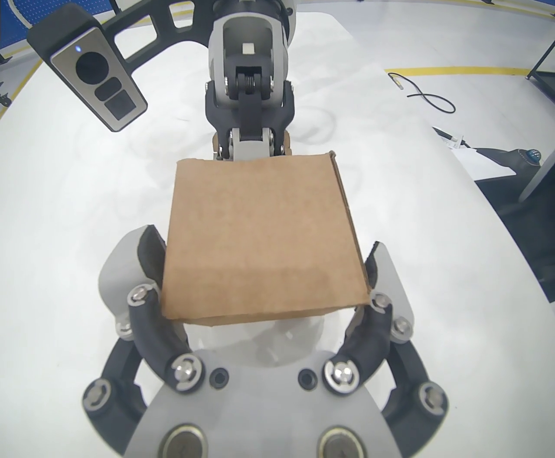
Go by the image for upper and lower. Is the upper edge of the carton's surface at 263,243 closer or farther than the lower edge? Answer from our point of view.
farther
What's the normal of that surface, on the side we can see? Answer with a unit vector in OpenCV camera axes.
x=0.03, y=-0.48, z=-0.88
